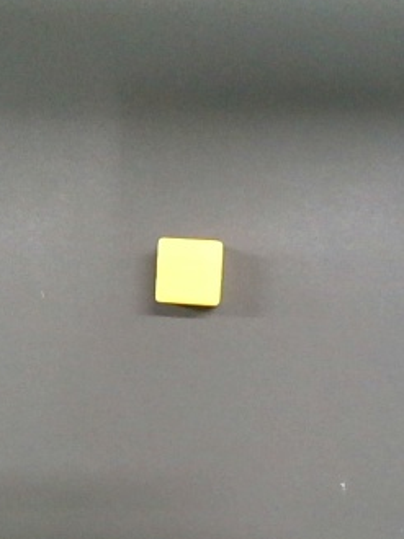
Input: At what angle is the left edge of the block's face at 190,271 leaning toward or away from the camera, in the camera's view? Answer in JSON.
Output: {"direction": "away", "degrees": 2}
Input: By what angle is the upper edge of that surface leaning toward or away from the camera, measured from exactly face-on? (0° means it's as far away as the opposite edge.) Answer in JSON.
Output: {"direction": "away", "degrees": 4}
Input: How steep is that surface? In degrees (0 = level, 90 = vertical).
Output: 3 degrees.
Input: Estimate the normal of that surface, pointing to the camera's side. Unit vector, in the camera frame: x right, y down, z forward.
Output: [-0.01, -0.08, -1.00]
